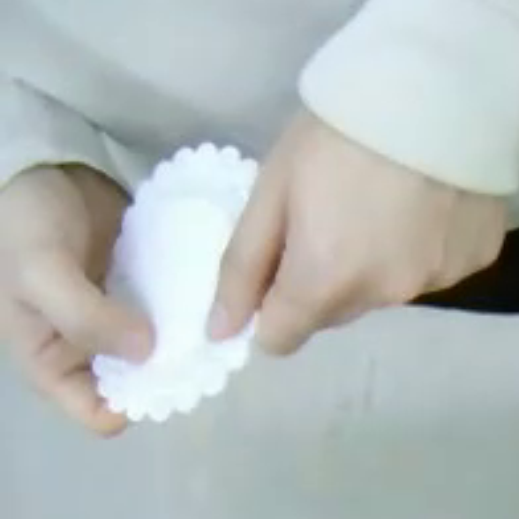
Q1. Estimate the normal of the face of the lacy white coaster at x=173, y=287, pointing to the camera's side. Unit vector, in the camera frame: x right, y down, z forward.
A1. x=-0.47, y=-0.33, z=-0.82

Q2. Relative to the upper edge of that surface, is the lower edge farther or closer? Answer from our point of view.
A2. Closer.

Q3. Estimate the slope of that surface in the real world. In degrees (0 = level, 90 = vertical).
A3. 11°.

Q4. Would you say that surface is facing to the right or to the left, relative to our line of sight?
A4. Left.

